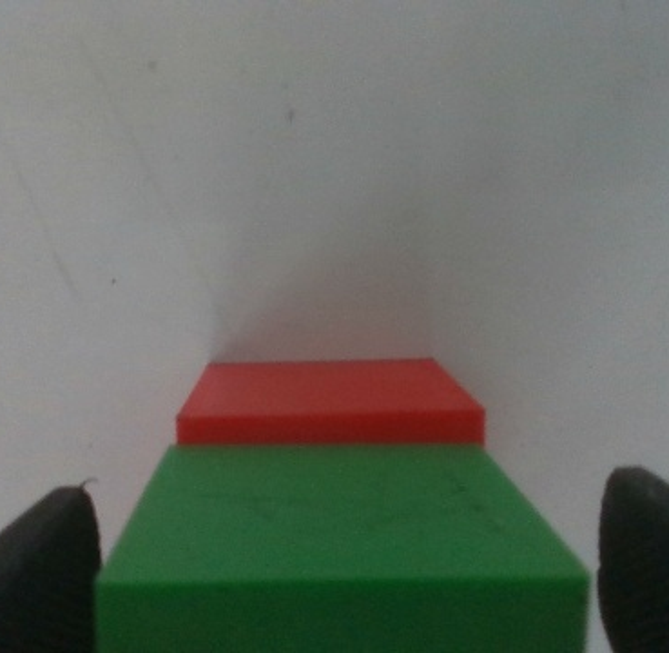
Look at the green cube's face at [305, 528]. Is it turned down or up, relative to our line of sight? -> up
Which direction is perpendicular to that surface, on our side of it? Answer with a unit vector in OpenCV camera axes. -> [0.07, -0.99, -0.14]
